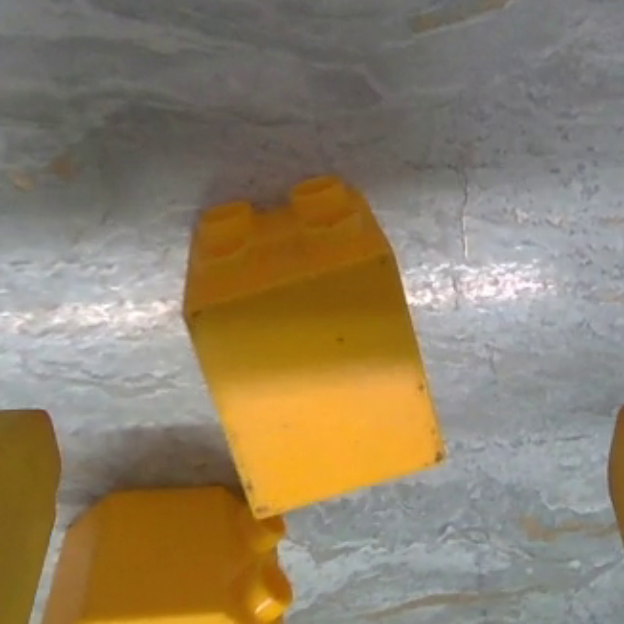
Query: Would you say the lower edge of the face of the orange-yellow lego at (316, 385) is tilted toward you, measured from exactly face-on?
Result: no
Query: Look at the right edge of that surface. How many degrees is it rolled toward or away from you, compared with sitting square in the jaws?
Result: 5 degrees away
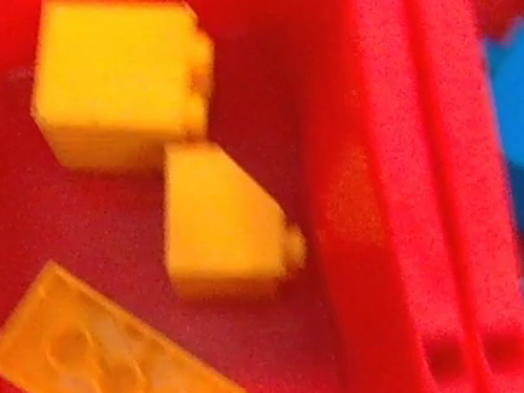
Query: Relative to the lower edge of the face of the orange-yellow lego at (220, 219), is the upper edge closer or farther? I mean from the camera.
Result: farther
